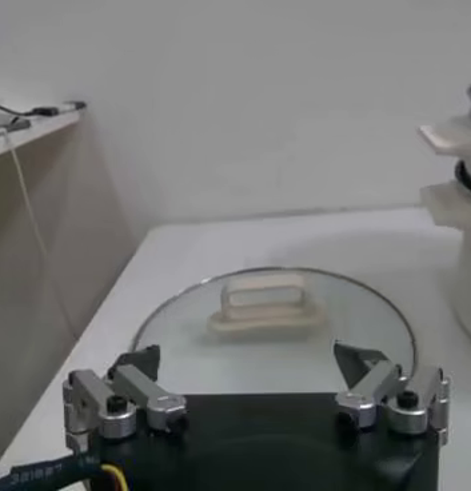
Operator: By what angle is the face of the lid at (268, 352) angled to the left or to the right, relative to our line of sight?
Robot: 6 degrees to the left
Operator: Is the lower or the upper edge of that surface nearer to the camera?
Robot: the lower edge
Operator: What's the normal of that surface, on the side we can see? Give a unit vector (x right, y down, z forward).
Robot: [-0.11, -0.89, -0.44]
